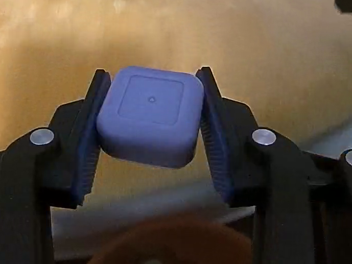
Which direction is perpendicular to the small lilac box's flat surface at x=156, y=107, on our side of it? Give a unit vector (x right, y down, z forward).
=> [0.13, -0.49, -0.86]
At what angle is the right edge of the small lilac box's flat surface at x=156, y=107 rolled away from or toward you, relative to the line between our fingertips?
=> away by 3°
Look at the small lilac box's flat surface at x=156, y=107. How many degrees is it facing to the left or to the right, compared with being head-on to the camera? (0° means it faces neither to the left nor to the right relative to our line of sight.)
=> right by 5°
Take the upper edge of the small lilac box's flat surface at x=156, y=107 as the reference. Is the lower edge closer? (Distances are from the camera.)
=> yes
